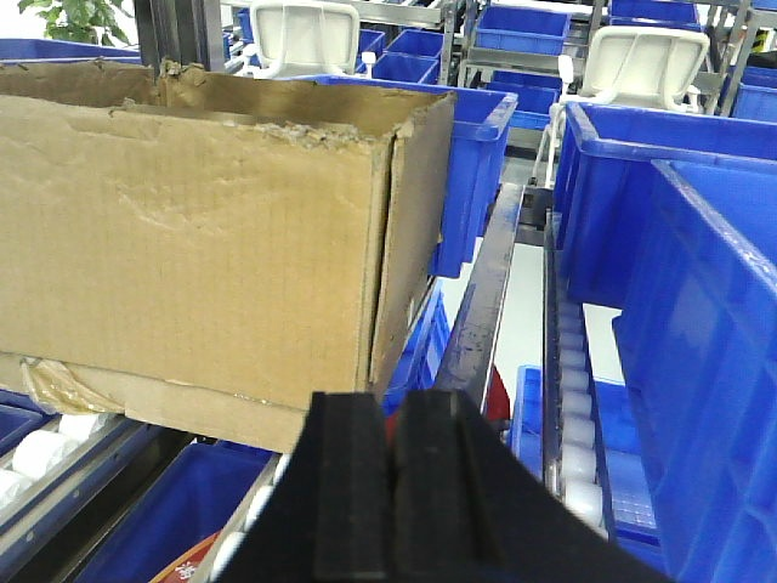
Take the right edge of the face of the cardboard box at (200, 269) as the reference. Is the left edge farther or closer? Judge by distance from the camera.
farther
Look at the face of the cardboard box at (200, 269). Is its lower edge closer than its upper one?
no
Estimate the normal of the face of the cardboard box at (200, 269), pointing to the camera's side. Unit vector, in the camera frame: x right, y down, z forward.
(-0.20, 0.38, -0.90)
